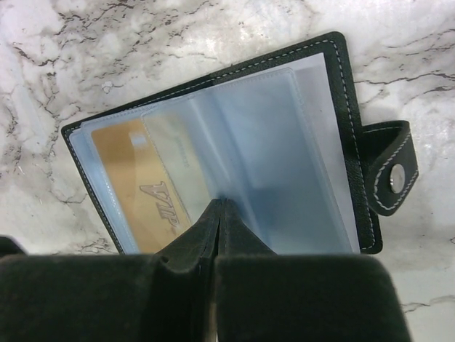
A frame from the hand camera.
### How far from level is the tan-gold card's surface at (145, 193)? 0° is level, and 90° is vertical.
2°

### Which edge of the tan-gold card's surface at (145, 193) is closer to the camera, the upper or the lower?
the upper edge

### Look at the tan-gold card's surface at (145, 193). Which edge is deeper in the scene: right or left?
the left edge

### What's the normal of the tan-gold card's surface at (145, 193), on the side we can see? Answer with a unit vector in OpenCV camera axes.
(-0.34, 0.35, -0.87)

